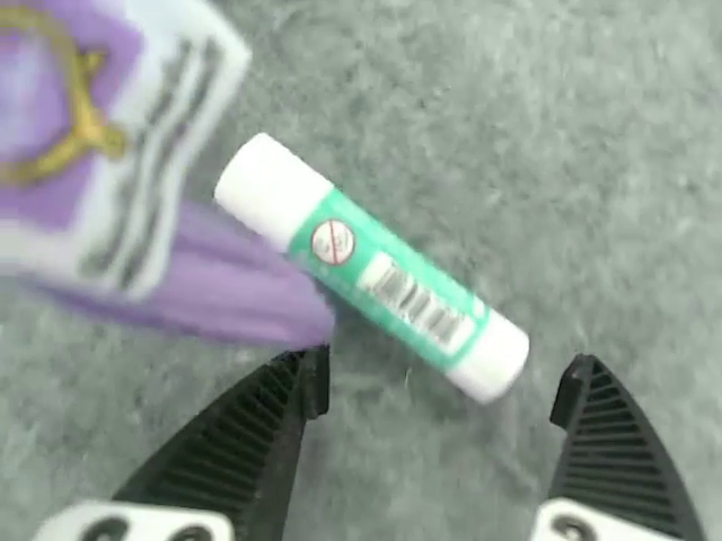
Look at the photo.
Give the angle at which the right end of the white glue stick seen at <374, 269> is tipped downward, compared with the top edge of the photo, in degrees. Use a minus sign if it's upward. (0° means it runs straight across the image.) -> 37
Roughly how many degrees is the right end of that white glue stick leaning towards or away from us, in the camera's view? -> 4° away
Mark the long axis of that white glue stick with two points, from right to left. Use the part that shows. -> <517, 377> and <231, 160>
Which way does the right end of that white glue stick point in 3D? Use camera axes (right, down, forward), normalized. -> [0.80, 0.60, 0.04]
